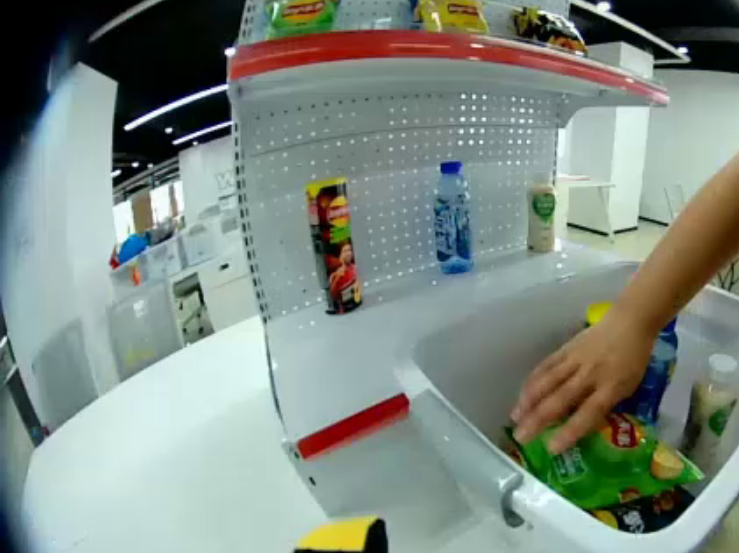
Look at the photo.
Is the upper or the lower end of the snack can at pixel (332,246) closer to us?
Upper
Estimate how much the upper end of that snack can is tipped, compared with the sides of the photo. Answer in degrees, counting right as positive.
-11
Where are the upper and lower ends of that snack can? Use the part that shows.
(322,180) and (347,311)
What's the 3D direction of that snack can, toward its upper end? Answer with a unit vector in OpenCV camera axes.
x=-0.22, y=-0.93, z=-0.29
